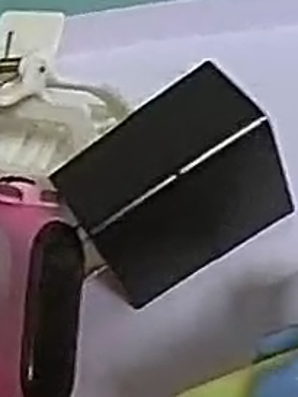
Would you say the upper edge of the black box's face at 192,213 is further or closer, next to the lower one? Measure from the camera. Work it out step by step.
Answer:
Normal (right, down, forward): [0.45, 0.61, -0.66]
Result: Closer
